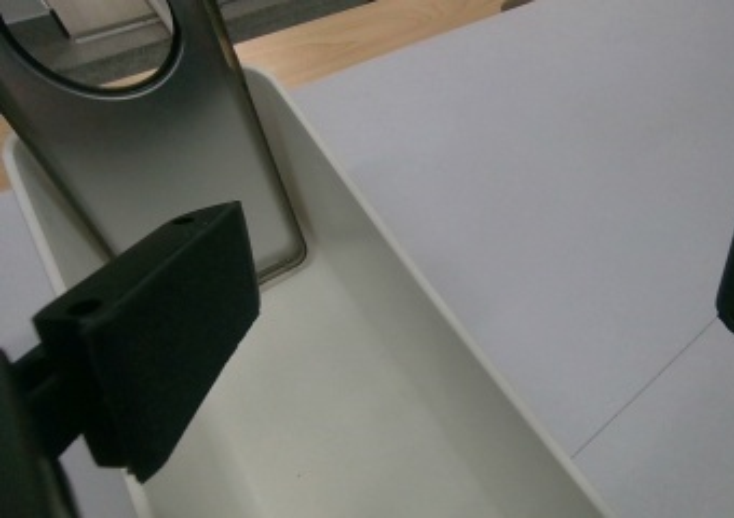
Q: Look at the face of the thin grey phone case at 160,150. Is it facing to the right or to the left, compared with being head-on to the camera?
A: right
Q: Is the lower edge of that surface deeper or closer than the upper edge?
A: deeper
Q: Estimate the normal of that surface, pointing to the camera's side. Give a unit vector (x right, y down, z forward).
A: (0.50, 0.45, -0.74)
